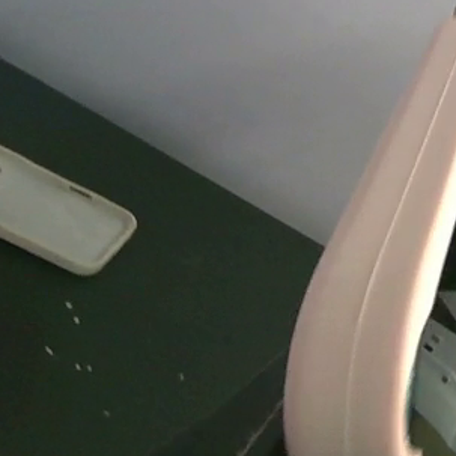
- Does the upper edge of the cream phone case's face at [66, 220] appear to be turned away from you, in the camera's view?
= Yes
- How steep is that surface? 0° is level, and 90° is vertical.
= 1°
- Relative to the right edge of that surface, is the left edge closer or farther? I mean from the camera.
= Closer
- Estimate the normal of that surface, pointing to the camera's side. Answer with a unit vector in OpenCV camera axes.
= x=0.42, y=-0.69, z=-0.59
